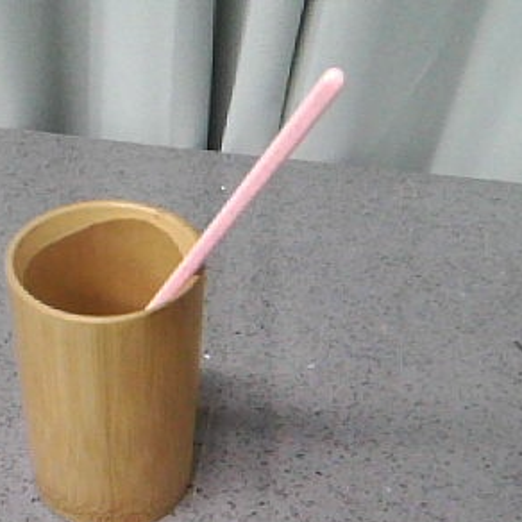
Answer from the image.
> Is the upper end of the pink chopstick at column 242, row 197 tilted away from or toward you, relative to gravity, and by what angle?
3° toward me
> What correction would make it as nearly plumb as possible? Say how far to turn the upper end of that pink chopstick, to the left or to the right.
turn it 29° to the left
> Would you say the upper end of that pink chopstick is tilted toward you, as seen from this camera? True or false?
true
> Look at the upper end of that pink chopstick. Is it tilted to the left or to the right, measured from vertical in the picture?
to the right
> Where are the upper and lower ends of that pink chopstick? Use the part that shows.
column 341, row 71 and column 152, row 312
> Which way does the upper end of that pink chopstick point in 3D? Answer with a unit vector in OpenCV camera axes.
[0.56, -0.65, -0.52]
